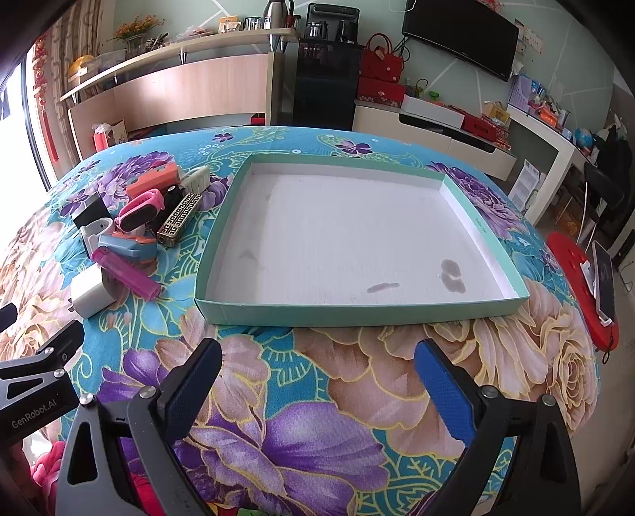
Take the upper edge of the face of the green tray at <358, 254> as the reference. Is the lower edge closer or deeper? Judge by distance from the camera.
closer
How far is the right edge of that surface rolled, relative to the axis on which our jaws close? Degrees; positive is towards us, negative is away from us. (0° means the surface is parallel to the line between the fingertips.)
-4
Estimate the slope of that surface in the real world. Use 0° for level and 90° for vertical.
0°
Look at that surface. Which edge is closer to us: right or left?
left
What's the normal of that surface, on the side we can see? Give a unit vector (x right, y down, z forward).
x=0.08, y=-0.68, z=-0.73
